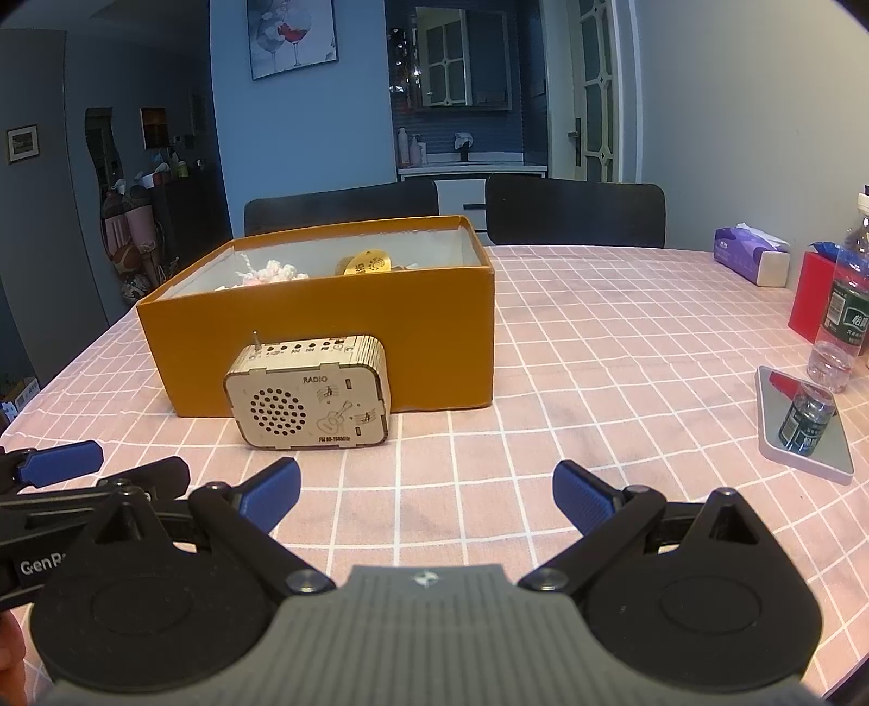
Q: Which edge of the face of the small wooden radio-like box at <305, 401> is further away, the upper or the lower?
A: Lower
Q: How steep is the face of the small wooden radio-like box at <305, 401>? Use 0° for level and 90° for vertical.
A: 88 degrees
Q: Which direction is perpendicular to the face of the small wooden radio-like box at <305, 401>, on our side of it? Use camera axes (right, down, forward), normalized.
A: (0.04, 0.47, -0.88)
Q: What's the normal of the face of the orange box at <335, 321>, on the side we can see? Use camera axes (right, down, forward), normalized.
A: (0.03, 0.48, -0.88)
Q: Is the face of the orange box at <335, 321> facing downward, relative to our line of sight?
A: Yep
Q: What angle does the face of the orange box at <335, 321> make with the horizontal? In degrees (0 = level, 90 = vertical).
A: 89 degrees
